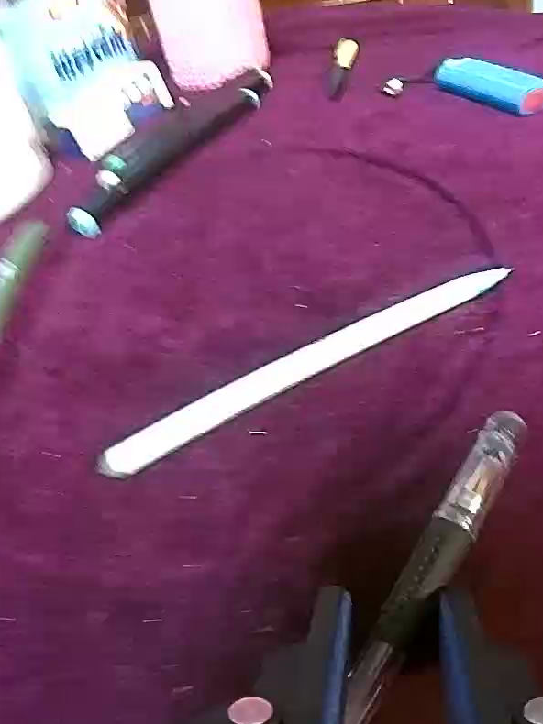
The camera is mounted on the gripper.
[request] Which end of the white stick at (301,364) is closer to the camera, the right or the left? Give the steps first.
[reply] Ends: right (509,269); left (100,472)
Axis, left to right (right, down, forward): x=0.89, y=-0.44, z=0.10
Result: The left end.
